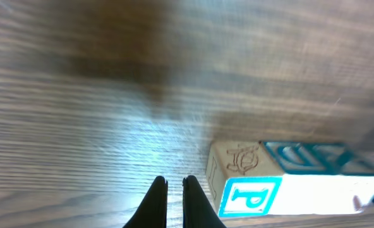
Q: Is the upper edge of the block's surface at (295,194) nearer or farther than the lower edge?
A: Nearer
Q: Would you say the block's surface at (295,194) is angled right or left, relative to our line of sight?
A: Right
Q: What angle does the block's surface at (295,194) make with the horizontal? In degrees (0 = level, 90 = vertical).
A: 3°
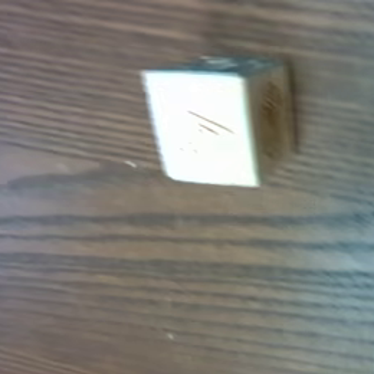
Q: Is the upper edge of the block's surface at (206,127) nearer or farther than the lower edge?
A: Nearer
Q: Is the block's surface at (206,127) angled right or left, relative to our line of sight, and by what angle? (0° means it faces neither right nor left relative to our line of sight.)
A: Left by 32°
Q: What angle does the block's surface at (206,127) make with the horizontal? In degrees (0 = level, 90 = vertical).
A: 1°
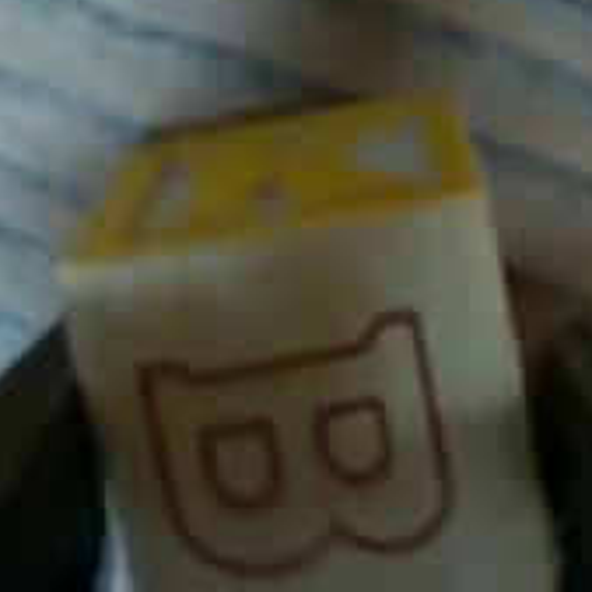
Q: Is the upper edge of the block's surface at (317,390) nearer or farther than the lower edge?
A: Nearer
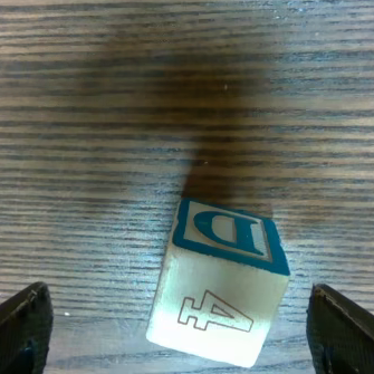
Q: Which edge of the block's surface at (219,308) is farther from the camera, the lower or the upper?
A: Lower
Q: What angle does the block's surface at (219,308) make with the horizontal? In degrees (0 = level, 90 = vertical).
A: 1°
